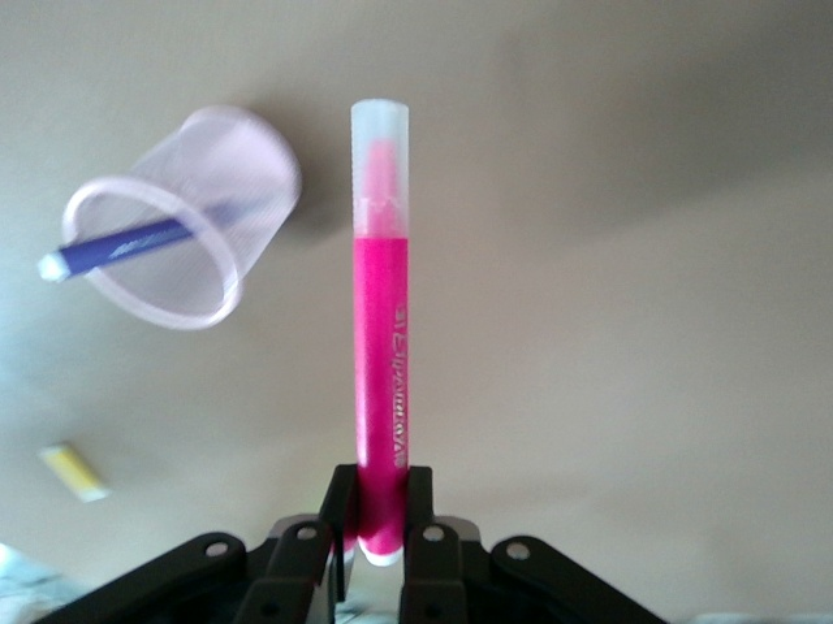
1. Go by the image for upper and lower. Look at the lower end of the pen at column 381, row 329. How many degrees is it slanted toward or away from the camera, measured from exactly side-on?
Away from the camera by 11°
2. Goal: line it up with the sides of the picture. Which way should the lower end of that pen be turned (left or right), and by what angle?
Turn it left by 1°
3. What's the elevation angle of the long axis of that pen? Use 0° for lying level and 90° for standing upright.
36°
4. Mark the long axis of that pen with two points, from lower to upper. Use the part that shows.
column 384, row 566 and column 378, row 99
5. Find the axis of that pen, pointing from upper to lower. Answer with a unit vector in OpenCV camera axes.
x=0.00, y=0.99, z=0.13
